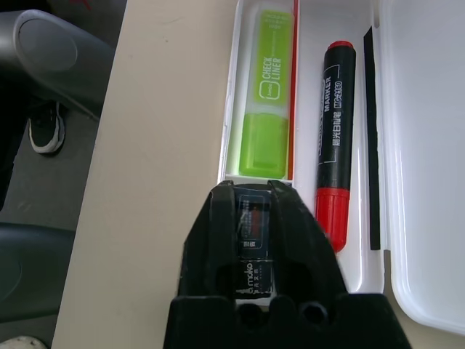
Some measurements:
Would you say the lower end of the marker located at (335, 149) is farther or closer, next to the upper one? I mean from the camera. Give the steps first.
Ends: lower (330, 251); upper (340, 40)
Axis, upper to lower (right, down, forward): (-0.12, 0.97, -0.22)
Result: Closer.
